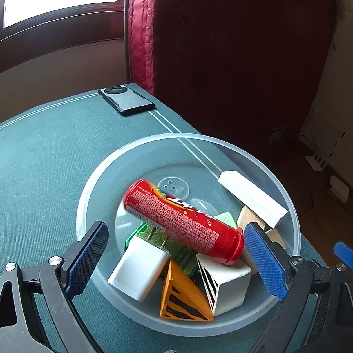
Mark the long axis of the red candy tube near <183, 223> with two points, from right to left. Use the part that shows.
<241, 253> and <127, 189>
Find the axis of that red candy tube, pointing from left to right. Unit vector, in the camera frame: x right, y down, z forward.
x=0.86, y=0.48, z=-0.16
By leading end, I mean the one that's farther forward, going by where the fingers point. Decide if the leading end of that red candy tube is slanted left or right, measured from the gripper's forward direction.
left
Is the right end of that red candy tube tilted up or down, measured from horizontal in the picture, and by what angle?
down by 29°
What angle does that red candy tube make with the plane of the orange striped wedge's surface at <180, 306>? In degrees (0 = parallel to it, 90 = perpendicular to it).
12°
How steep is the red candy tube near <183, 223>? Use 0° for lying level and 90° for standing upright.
5°
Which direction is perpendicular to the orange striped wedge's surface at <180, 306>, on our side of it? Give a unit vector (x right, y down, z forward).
x=0.03, y=0.06, z=-1.00
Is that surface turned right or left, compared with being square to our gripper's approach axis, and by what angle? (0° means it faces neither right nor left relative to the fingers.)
right by 1°
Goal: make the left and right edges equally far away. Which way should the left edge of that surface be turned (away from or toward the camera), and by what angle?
turn it away from the camera by 4°
